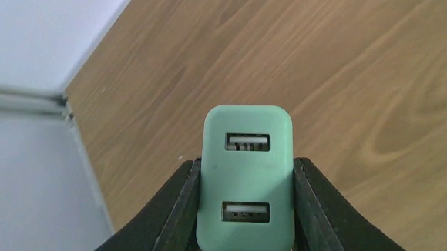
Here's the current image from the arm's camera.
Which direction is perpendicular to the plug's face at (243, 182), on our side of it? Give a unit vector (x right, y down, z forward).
(-0.09, -0.14, -0.99)
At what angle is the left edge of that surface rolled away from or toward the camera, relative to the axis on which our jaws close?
Away by 1 degree
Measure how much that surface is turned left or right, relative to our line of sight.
Left by 2 degrees
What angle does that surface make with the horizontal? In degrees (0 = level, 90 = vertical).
29 degrees
